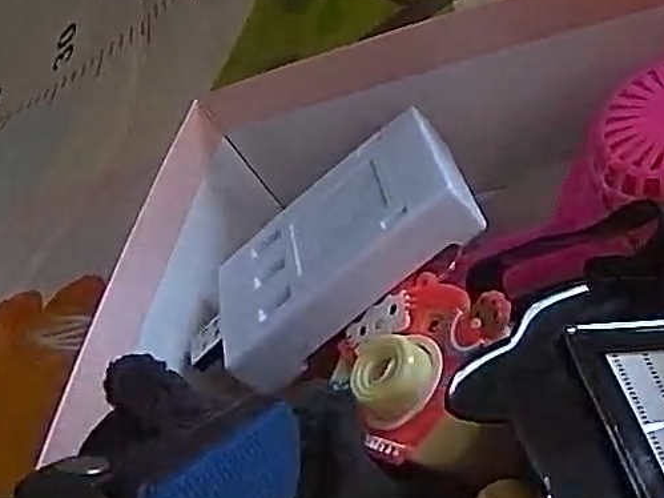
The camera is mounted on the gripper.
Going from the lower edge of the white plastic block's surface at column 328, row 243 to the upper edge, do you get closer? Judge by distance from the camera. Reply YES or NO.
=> NO
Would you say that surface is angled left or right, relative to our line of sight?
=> Left.
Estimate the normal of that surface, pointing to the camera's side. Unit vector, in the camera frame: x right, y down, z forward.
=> (-0.64, -0.51, -0.58)
